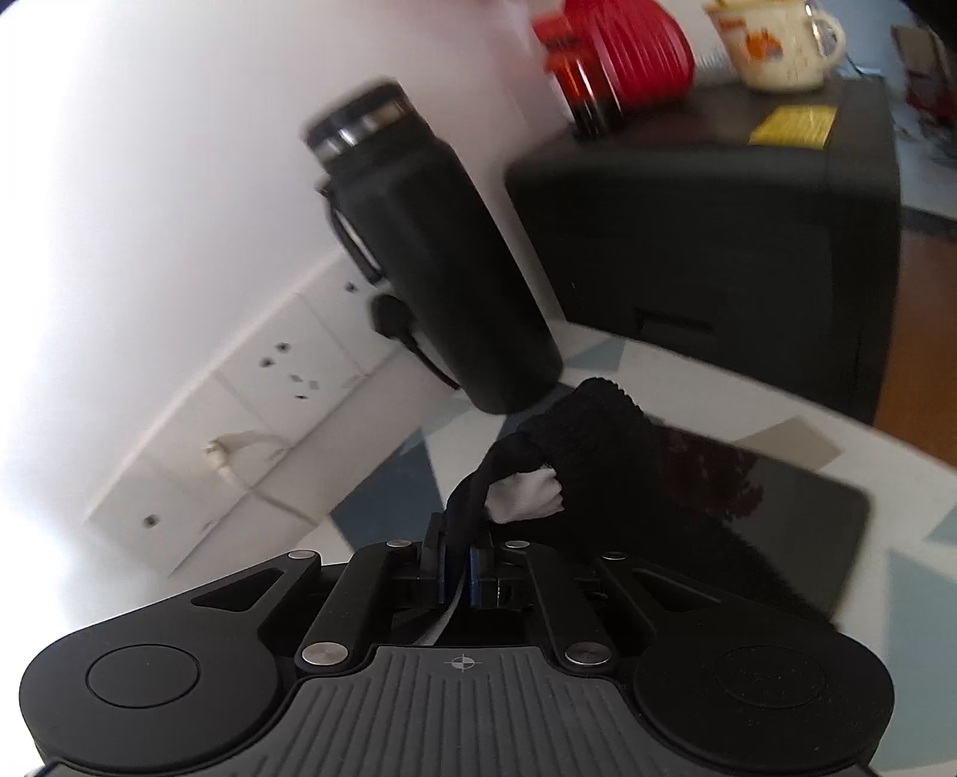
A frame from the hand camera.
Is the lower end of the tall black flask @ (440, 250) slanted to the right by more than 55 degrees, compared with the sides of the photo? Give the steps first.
Ends: lower (530, 405); upper (344, 102)
Result: no
